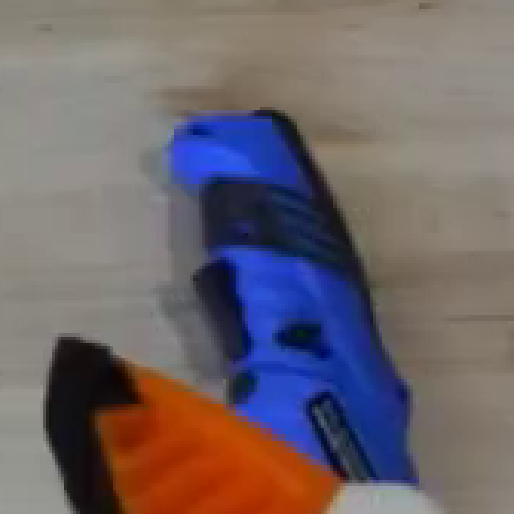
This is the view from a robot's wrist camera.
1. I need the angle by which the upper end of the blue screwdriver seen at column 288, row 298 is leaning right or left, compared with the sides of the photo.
22° left
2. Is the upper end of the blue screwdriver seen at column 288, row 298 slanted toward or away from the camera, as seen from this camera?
away
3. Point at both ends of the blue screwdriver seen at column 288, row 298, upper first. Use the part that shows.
column 211, row 108 and column 368, row 497
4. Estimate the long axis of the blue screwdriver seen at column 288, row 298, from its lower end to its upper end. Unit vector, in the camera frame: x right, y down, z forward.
[-0.33, -0.88, 0.35]
